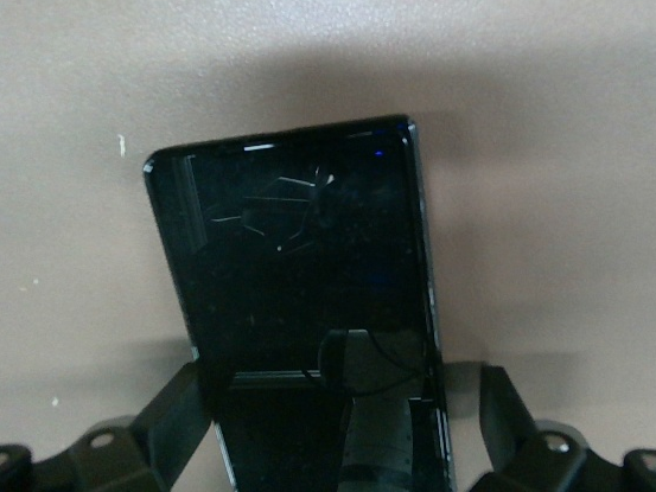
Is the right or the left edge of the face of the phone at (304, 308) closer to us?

right

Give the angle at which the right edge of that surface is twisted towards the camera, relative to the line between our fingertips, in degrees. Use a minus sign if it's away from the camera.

3

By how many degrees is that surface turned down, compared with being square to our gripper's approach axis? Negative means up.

9

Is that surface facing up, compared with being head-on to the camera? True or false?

false

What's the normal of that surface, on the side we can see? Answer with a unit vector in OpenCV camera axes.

(-0.15, 0.35, -0.93)

